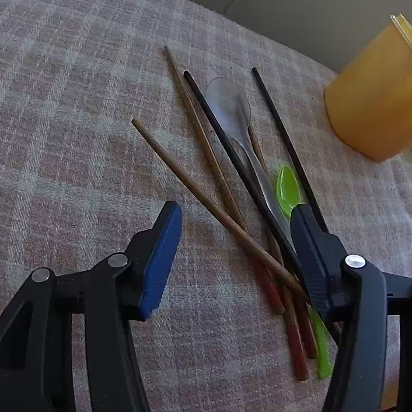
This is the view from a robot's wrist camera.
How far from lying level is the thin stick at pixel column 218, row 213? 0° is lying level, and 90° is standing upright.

3 deg.

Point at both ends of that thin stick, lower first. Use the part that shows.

column 310, row 299 and column 132, row 119

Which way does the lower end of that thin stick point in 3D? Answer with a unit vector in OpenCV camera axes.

x=0.69, y=0.72, z=0.06

